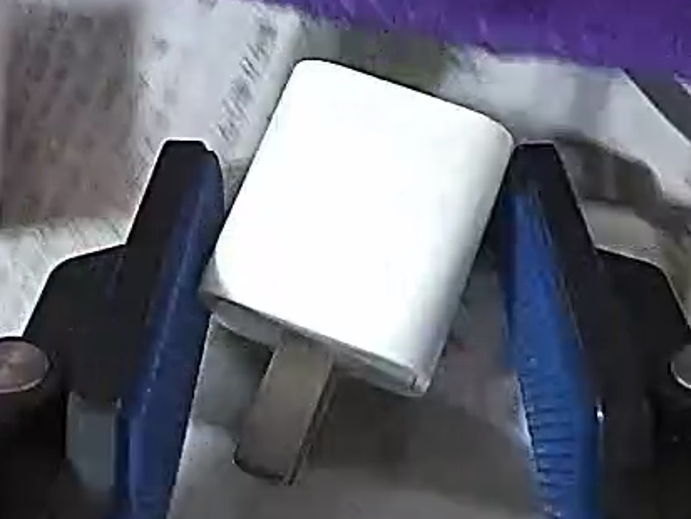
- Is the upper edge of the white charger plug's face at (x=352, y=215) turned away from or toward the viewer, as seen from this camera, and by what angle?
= Away by 20°.
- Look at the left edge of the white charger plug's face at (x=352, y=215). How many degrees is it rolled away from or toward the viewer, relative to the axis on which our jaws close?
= Away by 2°.
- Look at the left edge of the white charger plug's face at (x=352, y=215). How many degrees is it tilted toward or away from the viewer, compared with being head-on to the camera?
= Away by 3°.
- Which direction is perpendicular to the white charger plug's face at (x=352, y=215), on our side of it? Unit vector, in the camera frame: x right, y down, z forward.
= (-0.05, -0.30, -0.95)
